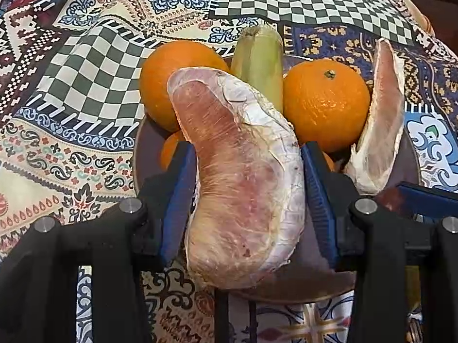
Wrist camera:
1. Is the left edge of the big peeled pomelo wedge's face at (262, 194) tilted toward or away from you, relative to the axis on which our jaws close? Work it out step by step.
Normal (right, down, forward): (-0.24, -0.25, -0.94)
Line between the fingertips: (1.00, 0.01, -0.06)
Result: Away
